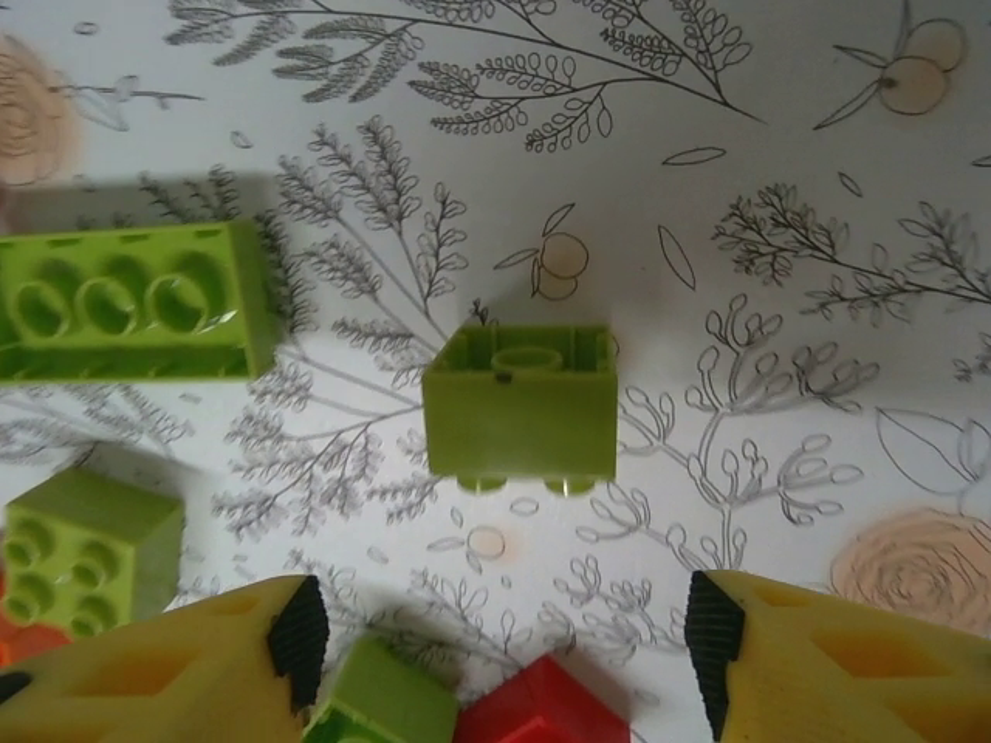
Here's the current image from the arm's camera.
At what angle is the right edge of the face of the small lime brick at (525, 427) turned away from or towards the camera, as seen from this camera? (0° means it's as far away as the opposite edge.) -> towards by 6 degrees
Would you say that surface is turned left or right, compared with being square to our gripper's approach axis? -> left
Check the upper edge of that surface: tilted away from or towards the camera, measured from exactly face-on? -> towards
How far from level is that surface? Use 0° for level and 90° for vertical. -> 1 degree
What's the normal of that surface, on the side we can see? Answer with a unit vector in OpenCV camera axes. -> (-0.15, 0.33, -0.93)
